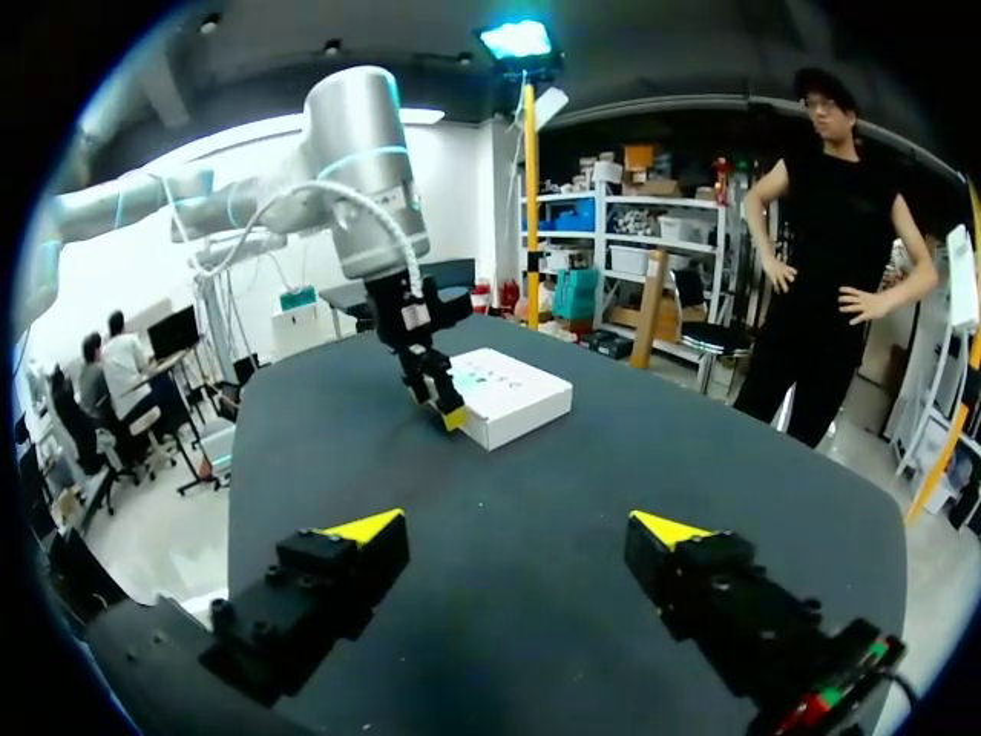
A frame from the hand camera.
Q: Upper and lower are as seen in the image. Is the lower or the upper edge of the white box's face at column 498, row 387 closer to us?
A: Lower.
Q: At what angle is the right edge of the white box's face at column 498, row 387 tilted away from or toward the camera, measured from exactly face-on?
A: 4° toward.
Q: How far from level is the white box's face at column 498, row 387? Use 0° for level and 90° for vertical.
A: 2°.
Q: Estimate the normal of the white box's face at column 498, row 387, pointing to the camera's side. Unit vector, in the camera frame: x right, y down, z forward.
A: x=-0.05, y=-0.90, z=-0.43
